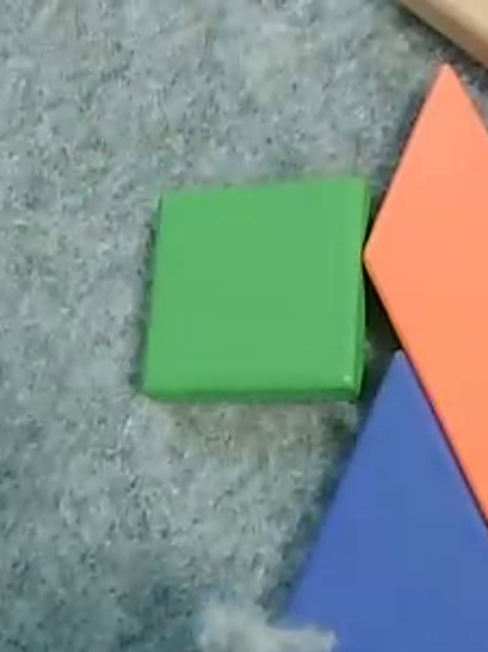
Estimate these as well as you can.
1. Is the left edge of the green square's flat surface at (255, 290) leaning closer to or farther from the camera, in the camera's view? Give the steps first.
Normal (right, down, forward): [-0.34, -0.36, -0.87]
Result: farther
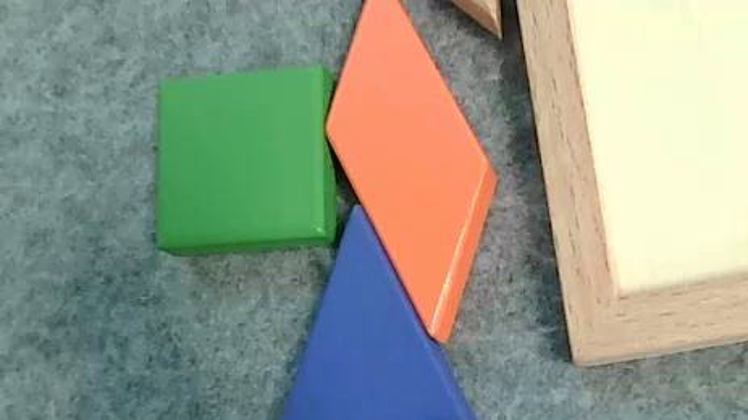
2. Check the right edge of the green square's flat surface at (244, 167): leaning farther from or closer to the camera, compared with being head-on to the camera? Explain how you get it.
Normal (right, down, forward): [-0.35, -0.31, -0.88]
Result: closer
